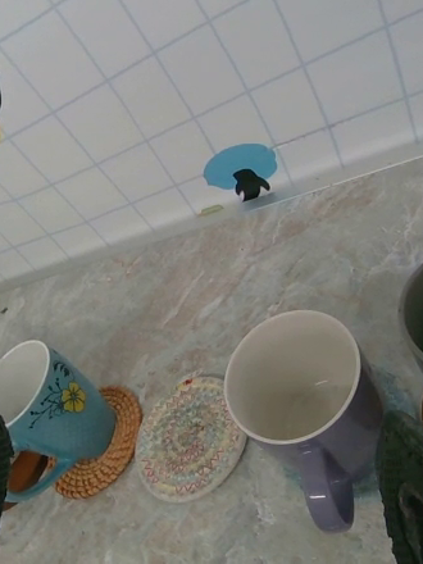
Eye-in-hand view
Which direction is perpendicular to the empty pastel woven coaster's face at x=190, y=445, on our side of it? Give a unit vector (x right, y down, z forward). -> x=-0.50, y=-0.59, z=-0.64
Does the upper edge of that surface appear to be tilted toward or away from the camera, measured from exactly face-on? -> away
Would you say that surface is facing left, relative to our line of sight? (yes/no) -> yes
